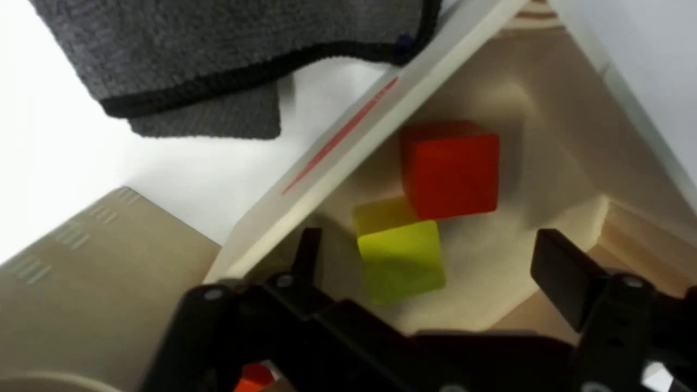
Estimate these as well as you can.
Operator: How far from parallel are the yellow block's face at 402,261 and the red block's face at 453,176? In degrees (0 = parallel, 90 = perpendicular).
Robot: 5 deg
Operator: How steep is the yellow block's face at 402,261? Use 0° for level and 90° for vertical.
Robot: 1 deg
